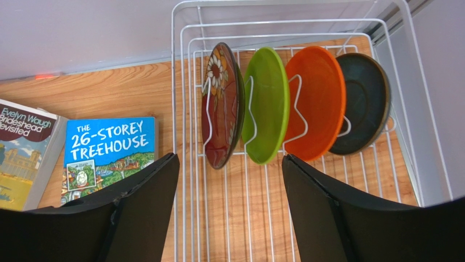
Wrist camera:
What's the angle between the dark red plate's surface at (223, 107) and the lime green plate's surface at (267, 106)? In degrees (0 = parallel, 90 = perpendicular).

7 degrees.

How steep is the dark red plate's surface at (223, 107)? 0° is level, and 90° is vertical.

71 degrees.

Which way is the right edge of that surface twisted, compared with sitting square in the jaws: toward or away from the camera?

Toward.

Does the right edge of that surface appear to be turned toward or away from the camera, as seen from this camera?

Toward.

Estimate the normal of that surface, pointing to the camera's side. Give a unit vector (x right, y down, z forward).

(-0.92, -0.02, -0.40)

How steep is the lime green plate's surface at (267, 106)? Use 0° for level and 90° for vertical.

78 degrees.

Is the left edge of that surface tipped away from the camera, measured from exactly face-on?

Yes.

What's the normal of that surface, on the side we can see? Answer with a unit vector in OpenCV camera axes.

(-0.96, -0.02, -0.29)

